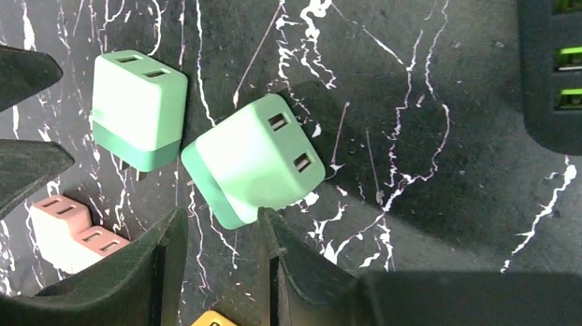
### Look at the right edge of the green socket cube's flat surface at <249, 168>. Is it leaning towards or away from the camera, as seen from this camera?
Towards

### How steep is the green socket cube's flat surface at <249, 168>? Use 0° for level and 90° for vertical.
8 deg

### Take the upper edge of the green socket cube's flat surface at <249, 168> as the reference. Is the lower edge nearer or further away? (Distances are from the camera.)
Further away

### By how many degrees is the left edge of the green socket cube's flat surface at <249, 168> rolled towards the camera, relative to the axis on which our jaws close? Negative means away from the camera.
-28

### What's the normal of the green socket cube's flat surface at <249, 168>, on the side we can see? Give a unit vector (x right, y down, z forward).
(-0.36, 0.34, -0.87)

